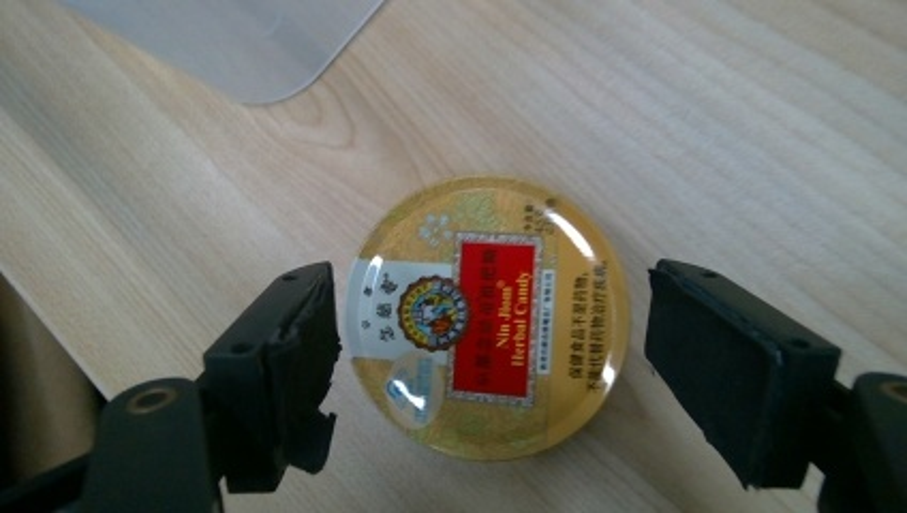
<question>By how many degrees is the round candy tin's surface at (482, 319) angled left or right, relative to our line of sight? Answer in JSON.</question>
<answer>{"direction": "left", "degrees": 5}</answer>
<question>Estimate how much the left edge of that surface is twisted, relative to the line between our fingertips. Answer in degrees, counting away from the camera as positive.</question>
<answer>9</answer>
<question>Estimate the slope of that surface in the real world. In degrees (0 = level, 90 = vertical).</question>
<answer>1 degree</answer>
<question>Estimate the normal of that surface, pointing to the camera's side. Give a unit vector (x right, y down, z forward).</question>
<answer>(-0.15, -0.06, -0.99)</answer>
